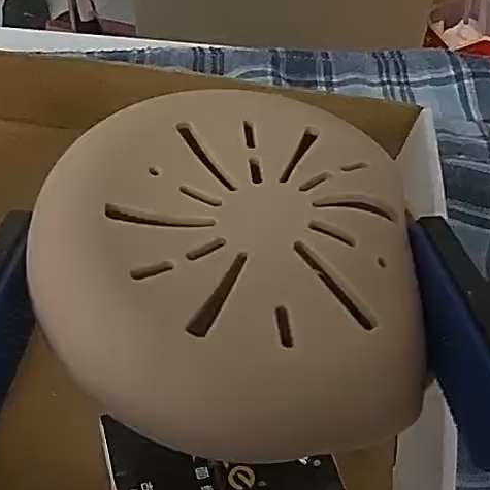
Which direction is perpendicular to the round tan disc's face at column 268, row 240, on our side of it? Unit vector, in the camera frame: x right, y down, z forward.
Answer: [0.13, -0.60, -0.79]
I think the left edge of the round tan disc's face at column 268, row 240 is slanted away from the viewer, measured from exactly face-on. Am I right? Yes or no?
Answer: no
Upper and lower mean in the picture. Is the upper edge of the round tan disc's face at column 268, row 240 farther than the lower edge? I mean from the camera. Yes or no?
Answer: yes
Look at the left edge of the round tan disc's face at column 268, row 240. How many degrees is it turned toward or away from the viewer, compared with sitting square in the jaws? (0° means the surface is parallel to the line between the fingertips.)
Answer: toward the viewer by 5 degrees
